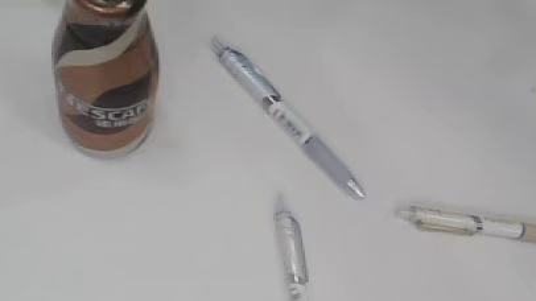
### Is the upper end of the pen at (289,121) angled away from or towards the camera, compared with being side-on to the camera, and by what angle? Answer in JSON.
{"direction": "away", "degrees": 7}

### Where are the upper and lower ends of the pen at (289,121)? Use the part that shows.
(213,38) and (362,198)

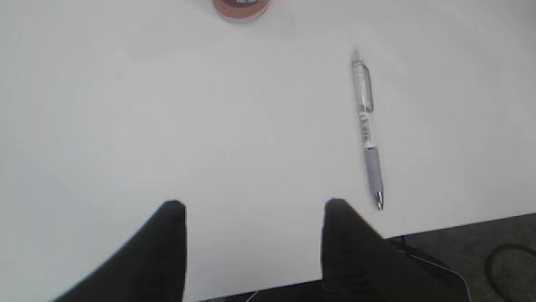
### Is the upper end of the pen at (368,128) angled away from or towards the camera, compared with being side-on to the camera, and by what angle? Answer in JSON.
{"direction": "away", "degrees": 9}

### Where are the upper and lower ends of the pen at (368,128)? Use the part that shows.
(357,48) and (379,210)

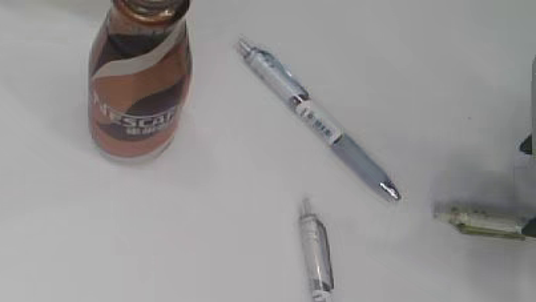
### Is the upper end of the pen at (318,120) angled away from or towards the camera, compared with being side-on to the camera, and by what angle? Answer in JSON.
{"direction": "away", "degrees": 7}

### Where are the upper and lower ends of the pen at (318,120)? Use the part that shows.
(240,39) and (397,201)

